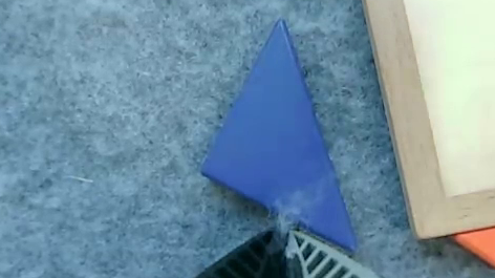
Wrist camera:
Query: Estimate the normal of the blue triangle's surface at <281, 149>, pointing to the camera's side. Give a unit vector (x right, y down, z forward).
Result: (-0.18, -0.14, -0.97)
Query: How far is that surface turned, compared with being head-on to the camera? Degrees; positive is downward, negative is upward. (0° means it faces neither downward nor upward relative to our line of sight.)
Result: -7
